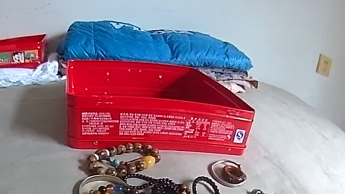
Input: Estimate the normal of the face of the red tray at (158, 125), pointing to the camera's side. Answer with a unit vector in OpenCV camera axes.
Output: [0.31, 0.29, -0.91]
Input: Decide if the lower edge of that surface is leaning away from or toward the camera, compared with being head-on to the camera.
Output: away from the camera
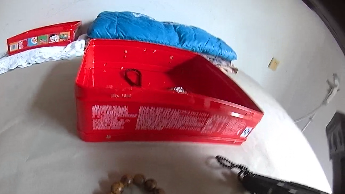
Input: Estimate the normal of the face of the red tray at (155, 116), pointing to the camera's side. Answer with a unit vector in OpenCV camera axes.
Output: [0.32, 0.50, -0.80]
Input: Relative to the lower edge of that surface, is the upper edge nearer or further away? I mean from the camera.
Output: nearer
